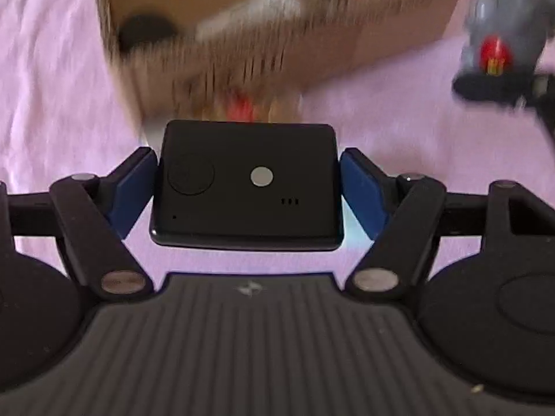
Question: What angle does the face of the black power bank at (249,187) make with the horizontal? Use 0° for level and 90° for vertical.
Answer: 4°

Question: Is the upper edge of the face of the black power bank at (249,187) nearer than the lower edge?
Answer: Nope

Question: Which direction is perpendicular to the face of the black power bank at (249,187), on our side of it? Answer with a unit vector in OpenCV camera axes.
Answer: (0.04, -0.37, -0.93)

